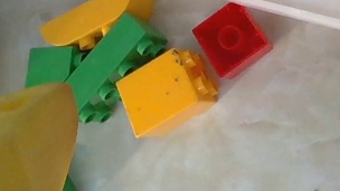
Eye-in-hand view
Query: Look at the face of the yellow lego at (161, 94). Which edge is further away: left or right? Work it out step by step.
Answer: Normal (right, down, forward): [-0.39, -0.04, -0.92]
Result: Left
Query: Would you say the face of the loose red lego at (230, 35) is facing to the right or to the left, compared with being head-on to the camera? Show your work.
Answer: Normal (right, down, forward): [-0.37, 0.11, -0.92]
Result: Left
